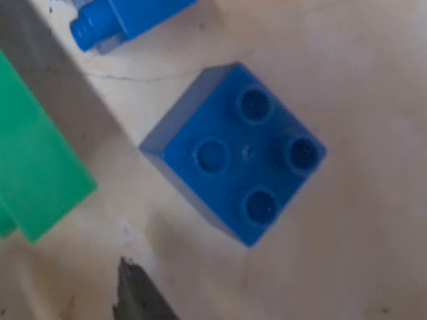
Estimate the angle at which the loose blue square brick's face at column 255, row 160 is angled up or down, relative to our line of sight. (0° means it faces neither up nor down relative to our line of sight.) down by 6°
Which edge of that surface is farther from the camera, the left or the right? right
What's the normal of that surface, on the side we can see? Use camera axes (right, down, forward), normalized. (0.38, 0.10, -0.92)
